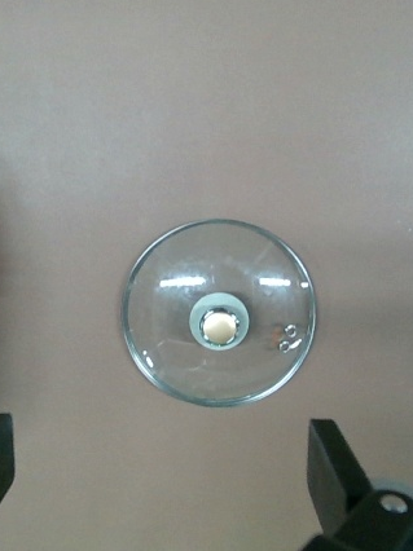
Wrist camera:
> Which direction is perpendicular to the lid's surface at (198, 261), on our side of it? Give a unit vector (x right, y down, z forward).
(-0.01, 0.15, -0.99)
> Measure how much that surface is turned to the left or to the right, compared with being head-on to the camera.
2 deg left
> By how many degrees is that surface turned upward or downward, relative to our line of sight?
7 deg down
